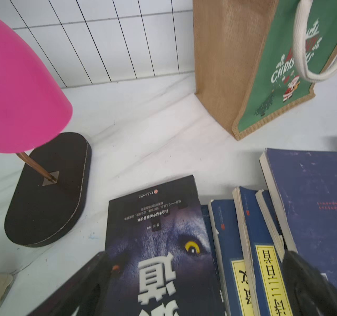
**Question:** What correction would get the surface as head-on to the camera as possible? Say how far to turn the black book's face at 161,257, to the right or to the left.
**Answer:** Turn it 19 degrees to the right.

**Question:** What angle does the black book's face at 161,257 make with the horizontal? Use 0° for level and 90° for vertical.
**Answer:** 9 degrees.

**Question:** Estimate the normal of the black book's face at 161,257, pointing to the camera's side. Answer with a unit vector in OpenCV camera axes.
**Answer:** x=-0.29, y=-0.55, z=-0.78

